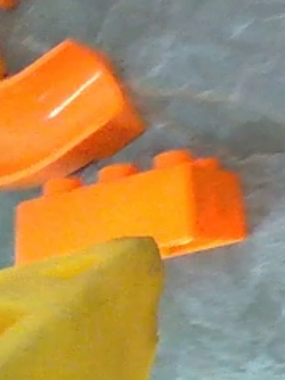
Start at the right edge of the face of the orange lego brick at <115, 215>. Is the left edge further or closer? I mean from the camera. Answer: further
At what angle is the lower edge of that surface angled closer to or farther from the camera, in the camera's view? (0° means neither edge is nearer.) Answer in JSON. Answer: {"direction": "closer", "degrees": 6}
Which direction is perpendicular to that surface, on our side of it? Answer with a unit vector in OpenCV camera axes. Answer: x=-0.53, y=-0.11, z=-0.84
